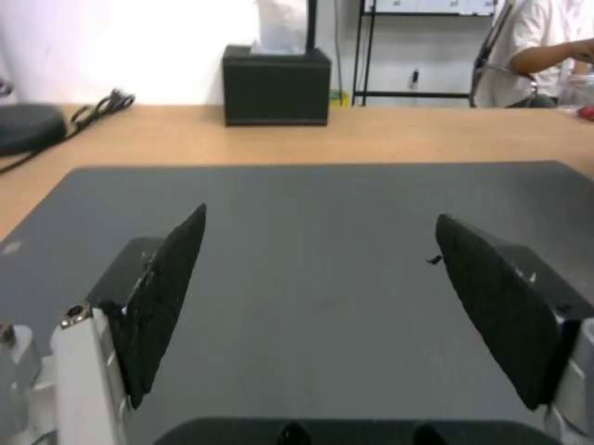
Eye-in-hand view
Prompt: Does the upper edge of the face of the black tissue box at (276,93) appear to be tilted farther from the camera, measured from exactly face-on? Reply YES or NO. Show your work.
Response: Normal (right, down, forward): x=0.15, y=0.51, z=-0.85
Result: NO

